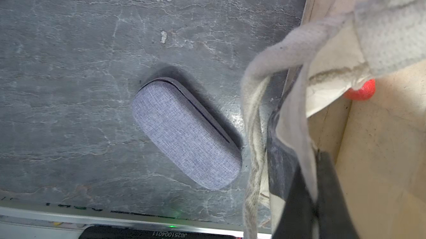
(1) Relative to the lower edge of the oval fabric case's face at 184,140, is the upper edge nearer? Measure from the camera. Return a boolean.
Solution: True
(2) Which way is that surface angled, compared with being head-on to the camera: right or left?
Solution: Left.
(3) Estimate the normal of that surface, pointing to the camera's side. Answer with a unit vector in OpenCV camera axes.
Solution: (-0.31, 0.52, -0.80)
